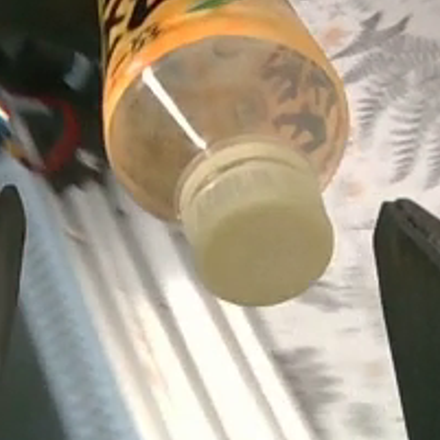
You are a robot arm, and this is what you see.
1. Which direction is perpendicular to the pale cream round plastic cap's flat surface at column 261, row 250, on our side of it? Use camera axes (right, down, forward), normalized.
[0.16, 0.47, -0.87]
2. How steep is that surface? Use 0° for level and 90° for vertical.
55 deg
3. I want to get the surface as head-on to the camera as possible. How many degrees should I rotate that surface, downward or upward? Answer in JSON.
{"turn": "up", "degrees": 31}
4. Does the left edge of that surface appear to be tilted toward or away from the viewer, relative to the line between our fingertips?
toward
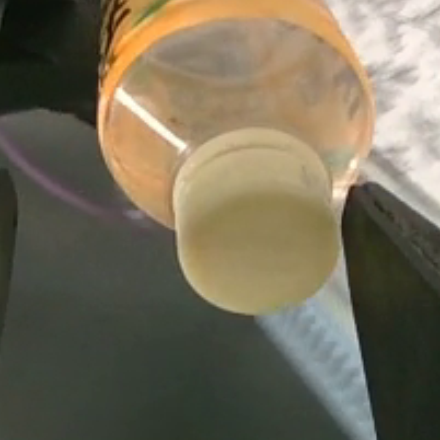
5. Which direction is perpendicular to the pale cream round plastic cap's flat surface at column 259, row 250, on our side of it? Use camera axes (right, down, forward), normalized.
[0.03, 0.39, -0.92]
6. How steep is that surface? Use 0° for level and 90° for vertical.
52 deg
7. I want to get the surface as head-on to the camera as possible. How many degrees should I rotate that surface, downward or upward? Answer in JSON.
{"turn": "up", "degrees": 25}
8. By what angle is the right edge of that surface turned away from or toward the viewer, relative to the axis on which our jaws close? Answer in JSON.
{"direction": "none", "degrees": 0}
